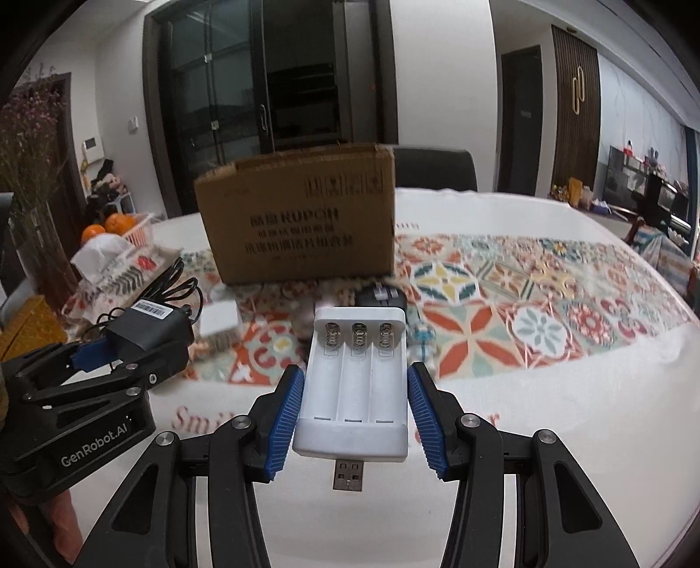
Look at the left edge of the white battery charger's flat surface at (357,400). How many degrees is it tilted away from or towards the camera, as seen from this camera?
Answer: 3 degrees away
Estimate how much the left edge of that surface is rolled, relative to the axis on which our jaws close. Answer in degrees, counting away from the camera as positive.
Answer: 4
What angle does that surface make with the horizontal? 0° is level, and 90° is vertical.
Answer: 3 degrees
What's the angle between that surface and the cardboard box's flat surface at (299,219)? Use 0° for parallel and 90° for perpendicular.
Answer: 89 degrees
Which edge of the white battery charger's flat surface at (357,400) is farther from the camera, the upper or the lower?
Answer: Upper
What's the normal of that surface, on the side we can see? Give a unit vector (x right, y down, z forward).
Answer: x=-0.07, y=-0.79, z=-0.61
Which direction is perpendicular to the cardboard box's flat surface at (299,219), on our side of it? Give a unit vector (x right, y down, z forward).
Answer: x=0.03, y=0.59, z=-0.81
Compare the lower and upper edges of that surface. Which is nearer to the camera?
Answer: Upper
